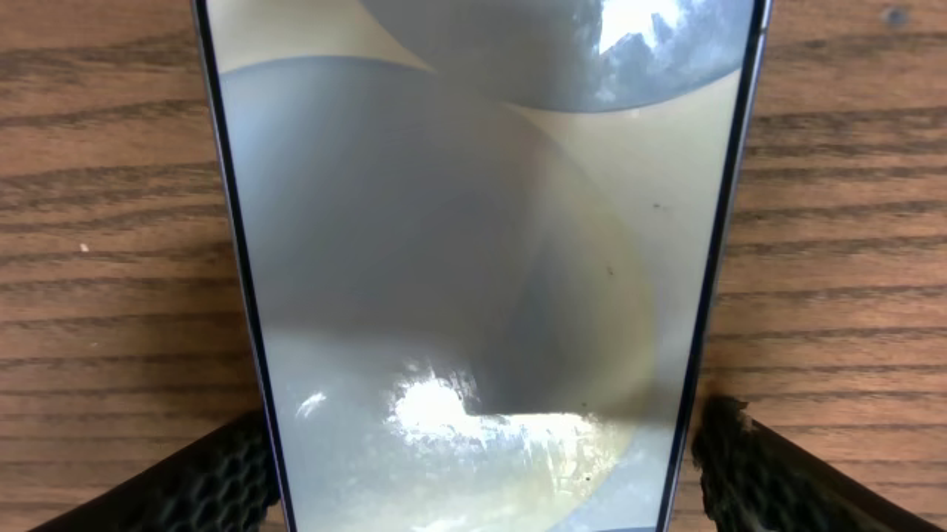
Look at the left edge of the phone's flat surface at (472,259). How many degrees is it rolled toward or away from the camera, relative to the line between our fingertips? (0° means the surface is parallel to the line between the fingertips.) toward by 1°
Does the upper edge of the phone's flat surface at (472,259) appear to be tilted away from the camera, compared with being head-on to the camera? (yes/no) no
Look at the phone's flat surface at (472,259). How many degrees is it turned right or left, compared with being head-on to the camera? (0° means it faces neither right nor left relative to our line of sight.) right by 1°
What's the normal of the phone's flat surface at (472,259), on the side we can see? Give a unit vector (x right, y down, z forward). [0.01, 0.33, -0.95]
